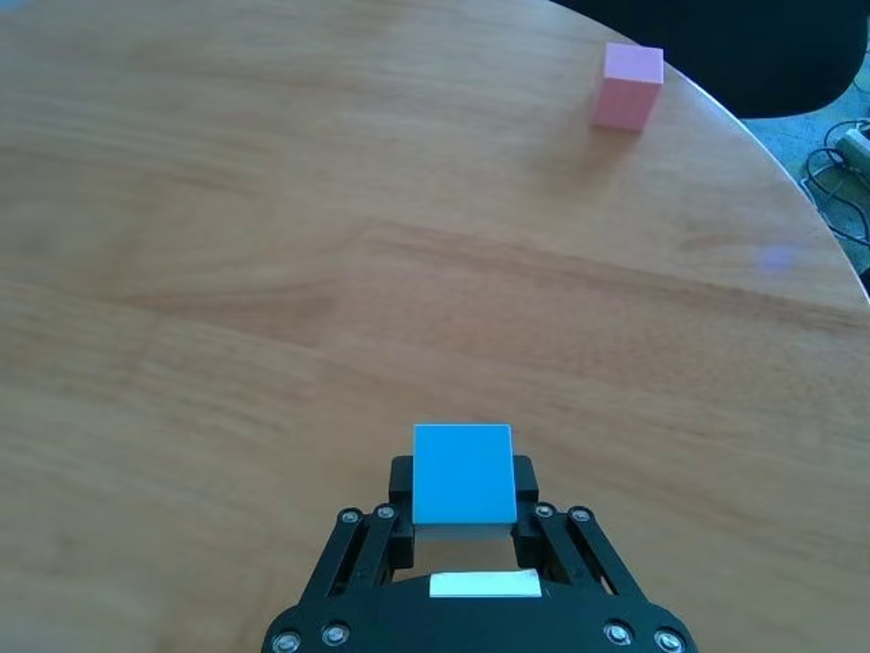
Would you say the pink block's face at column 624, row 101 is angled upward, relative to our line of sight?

no

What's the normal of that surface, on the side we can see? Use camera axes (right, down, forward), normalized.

x=-0.22, y=0.86, z=-0.46

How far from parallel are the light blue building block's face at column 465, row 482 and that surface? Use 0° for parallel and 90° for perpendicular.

83°

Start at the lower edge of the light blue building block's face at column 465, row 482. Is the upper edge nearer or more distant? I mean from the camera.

more distant

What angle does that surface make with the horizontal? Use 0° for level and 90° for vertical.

6°

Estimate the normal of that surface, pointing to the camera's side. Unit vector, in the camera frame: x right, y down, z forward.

x=-0.01, y=-0.59, z=-0.81

